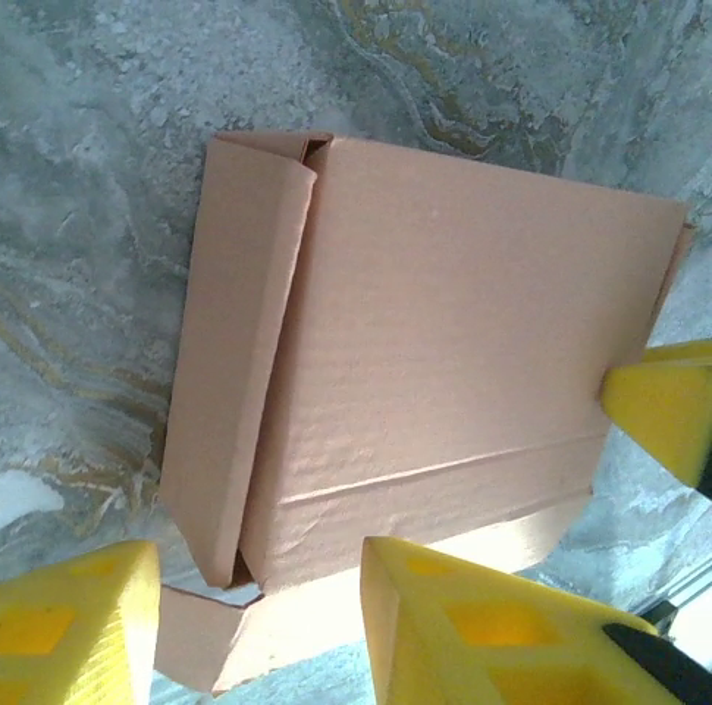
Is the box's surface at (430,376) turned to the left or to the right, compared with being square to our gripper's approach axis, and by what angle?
32° to the right
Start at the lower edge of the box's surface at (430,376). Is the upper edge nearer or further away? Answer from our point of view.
nearer
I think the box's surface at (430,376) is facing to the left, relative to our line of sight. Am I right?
no
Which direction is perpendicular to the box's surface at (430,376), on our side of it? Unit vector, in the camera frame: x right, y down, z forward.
x=0.65, y=0.32, z=-0.69
